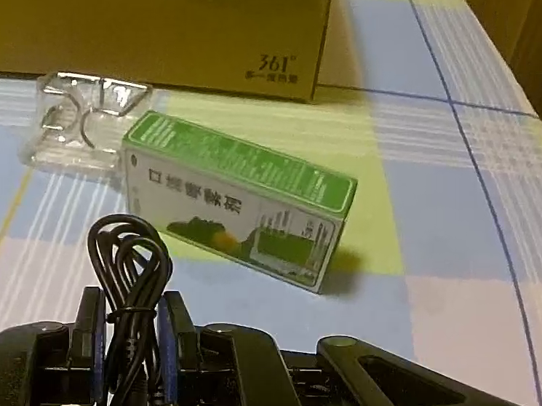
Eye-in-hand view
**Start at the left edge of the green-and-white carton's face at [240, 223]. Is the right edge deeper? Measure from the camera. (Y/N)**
N

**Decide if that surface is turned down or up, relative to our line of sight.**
down

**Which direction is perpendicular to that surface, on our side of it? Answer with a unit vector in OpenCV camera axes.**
[-0.34, 0.62, -0.70]

